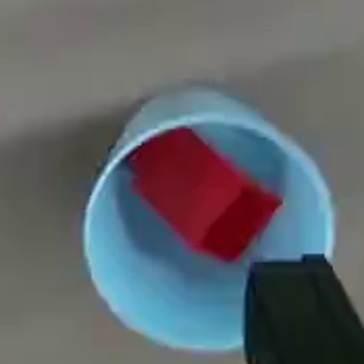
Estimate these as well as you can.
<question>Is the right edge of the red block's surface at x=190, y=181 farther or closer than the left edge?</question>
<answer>closer</answer>
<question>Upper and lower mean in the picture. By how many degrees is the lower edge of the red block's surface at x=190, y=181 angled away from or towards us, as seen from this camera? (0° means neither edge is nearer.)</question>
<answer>5° towards us</answer>
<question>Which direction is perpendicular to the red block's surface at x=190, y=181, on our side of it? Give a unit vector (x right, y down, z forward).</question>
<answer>[-0.47, -0.08, -0.88]</answer>
